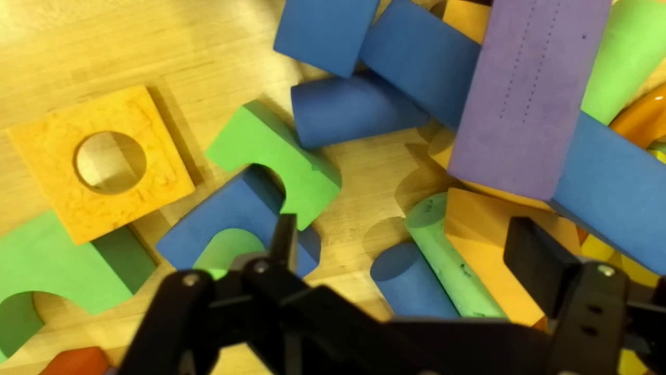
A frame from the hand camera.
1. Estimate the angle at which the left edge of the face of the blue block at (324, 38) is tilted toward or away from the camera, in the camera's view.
away by 3 degrees
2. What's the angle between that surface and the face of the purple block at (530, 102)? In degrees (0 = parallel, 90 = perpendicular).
21 degrees
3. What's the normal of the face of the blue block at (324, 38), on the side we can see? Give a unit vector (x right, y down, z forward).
x=-0.03, y=0.30, z=-0.95
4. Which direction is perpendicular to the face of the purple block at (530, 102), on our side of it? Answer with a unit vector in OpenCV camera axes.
x=-0.30, y=0.04, z=-0.95
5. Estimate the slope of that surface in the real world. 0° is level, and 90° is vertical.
21 degrees
